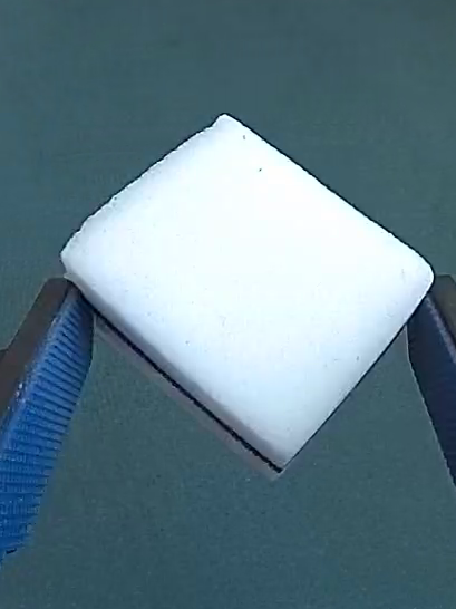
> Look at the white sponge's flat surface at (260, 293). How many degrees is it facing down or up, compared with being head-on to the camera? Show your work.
Normal (right, down, forward): x=0.12, y=-0.38, z=-0.92
Result: 24° up
